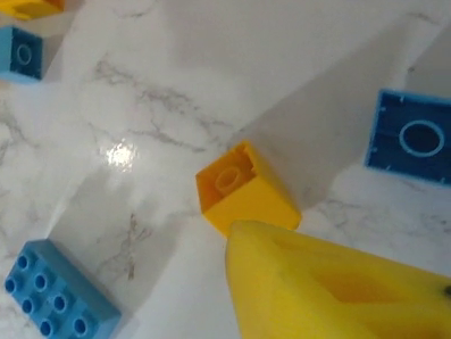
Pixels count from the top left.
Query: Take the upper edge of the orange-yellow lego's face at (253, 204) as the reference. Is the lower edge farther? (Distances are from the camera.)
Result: yes
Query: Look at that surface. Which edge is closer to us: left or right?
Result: the left edge
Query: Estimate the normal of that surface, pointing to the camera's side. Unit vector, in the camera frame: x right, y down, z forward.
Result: [0.13, 0.52, -0.84]
